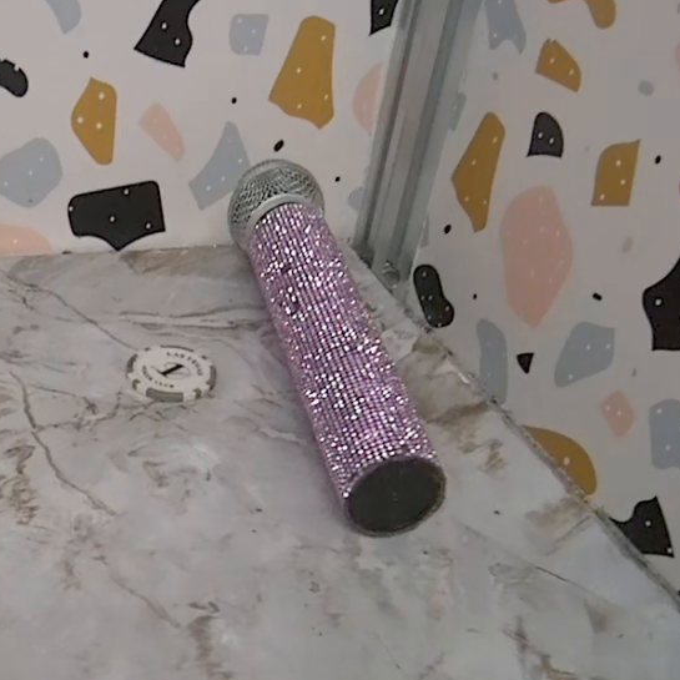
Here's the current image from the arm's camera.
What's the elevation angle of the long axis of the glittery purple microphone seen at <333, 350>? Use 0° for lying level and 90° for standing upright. 4°
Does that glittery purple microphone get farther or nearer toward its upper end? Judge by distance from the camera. Farther
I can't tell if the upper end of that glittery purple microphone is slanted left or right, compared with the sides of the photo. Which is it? Left
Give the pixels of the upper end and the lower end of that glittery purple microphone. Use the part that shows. <257, 163> and <405, 530>
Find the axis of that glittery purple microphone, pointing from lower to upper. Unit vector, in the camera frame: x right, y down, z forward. [-0.26, -0.55, 0.79]
